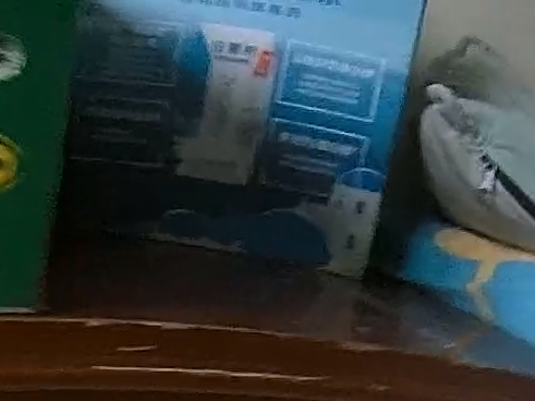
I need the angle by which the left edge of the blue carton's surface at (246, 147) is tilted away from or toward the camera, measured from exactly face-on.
3 degrees away
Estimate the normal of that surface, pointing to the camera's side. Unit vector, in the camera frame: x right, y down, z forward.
(-0.03, 0.04, -1.00)
